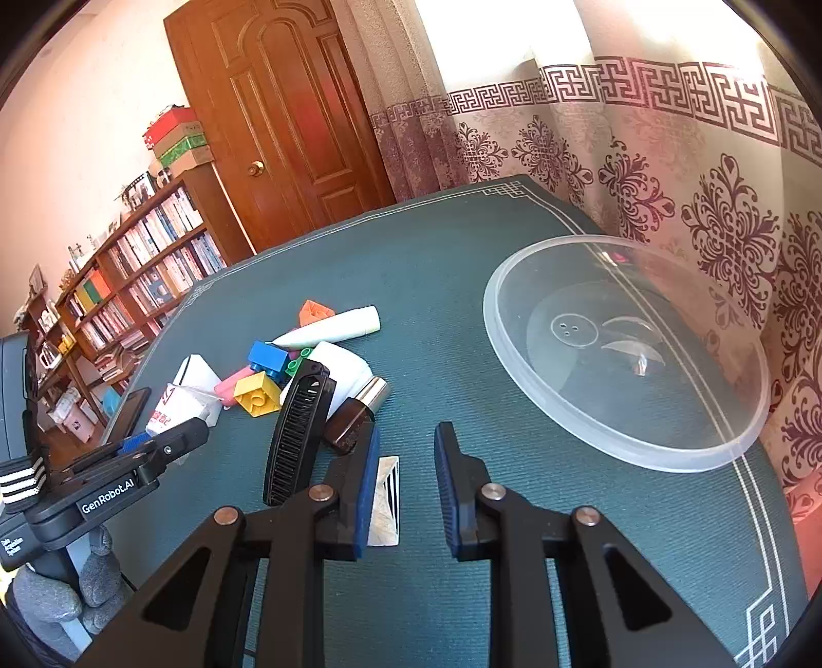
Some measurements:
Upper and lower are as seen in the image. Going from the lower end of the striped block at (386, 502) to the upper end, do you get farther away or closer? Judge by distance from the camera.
Farther away
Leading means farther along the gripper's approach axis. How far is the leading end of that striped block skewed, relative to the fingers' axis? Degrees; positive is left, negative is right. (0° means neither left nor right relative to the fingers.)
-2
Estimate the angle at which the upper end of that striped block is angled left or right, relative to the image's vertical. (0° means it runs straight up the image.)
4 deg right
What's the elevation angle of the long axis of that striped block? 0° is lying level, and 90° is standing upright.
1 deg
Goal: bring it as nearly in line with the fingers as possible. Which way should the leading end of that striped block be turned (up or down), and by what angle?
Turn it 31 deg down
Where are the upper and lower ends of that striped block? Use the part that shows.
(389, 455) and (383, 547)
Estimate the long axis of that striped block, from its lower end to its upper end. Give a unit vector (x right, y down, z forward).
x=0.03, y=-0.68, z=0.73
